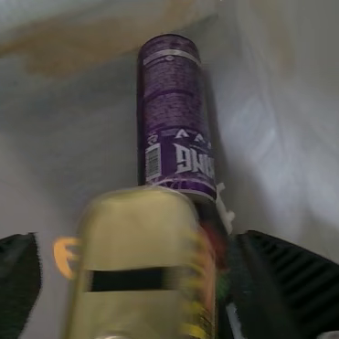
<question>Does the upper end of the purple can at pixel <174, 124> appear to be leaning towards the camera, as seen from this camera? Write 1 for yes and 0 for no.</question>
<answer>0</answer>
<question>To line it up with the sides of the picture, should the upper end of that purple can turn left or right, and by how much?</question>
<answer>Turn it 8 deg right.</answer>
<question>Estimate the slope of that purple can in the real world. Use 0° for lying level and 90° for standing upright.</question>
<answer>2 deg.</answer>
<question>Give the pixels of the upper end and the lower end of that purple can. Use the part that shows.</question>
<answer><161, 35> and <185, 205></answer>
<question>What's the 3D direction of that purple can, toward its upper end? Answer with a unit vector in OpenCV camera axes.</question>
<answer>x=-0.10, y=-0.81, z=0.57</answer>
